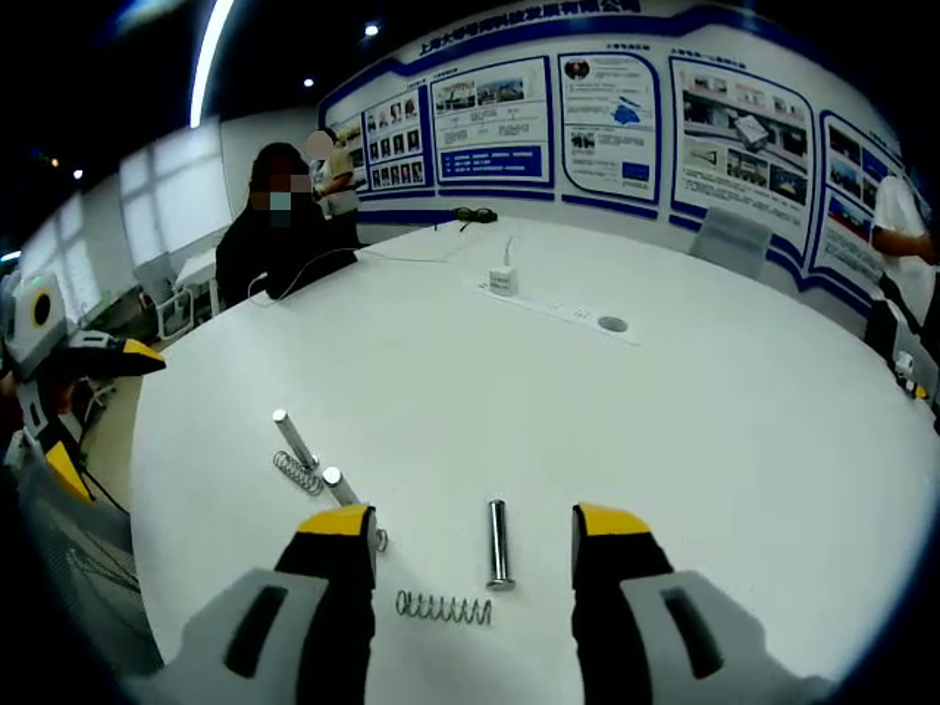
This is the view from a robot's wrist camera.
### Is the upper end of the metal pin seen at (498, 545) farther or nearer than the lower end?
Farther

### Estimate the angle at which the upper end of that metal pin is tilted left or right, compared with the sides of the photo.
Left by 3°

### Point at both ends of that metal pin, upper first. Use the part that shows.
(496, 500) and (500, 590)

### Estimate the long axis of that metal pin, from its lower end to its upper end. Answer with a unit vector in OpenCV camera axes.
(0.02, -0.47, 0.88)

